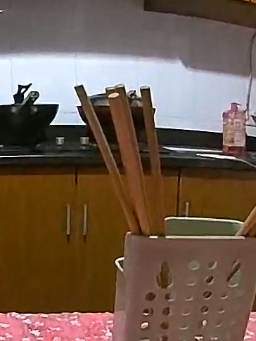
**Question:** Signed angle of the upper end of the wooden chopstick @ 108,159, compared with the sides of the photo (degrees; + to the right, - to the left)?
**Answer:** -21

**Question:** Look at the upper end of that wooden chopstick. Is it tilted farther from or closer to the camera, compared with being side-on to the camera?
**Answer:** closer

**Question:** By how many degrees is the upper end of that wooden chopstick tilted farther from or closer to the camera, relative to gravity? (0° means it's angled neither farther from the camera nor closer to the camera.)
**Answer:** closer by 11 degrees

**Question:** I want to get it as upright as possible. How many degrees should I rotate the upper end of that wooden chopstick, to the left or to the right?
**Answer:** turn it right by 22 degrees

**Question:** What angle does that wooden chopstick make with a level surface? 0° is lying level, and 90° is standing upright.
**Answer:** 66 degrees

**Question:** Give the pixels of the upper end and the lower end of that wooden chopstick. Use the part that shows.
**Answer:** 78,85 and 135,234

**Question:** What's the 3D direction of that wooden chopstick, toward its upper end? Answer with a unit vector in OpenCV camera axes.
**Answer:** [-0.32, -0.91, -0.26]

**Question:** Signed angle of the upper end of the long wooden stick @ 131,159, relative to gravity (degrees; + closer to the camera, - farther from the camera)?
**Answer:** 25

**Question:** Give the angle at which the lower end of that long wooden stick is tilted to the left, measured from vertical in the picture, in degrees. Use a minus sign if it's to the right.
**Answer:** -11

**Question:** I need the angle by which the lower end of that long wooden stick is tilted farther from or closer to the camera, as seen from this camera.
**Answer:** farther by 28 degrees

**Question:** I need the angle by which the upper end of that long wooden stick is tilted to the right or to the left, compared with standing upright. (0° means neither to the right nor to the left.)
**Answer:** left by 13 degrees

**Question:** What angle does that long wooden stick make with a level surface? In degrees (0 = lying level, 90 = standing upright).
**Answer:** 63 degrees

